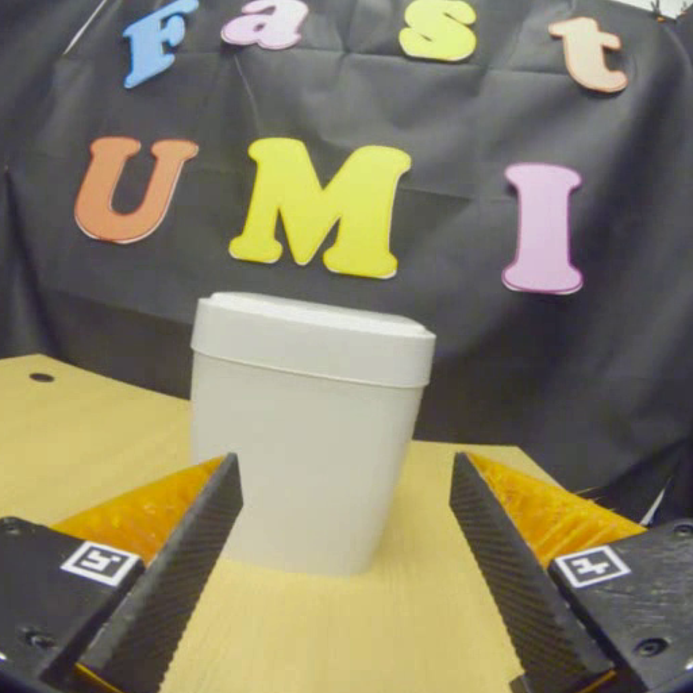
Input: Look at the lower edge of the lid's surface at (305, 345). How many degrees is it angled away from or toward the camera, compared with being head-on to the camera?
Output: away from the camera by 9°
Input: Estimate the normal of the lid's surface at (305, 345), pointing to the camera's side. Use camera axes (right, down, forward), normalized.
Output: x=0.01, y=0.16, z=-0.99
